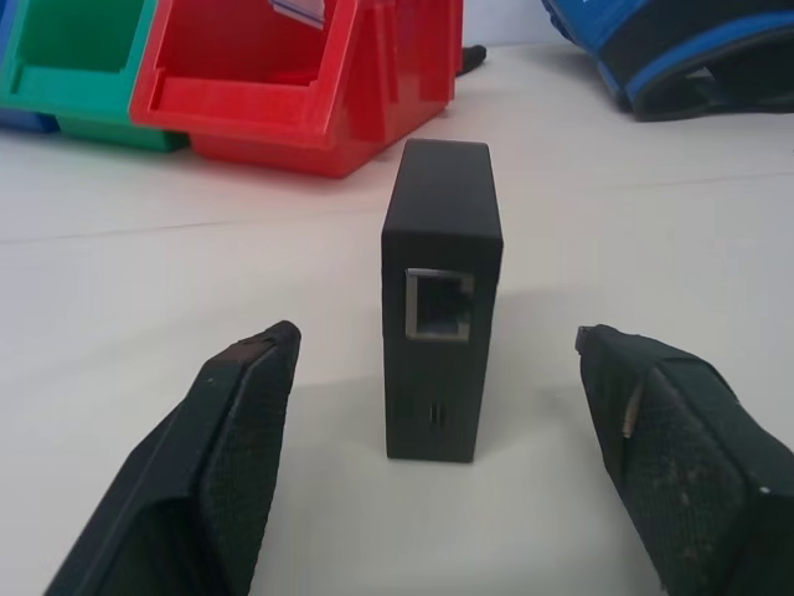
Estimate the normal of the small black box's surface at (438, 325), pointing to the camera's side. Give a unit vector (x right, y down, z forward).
x=-0.12, y=0.50, z=-0.86

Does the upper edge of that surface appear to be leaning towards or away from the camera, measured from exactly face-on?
Towards the camera

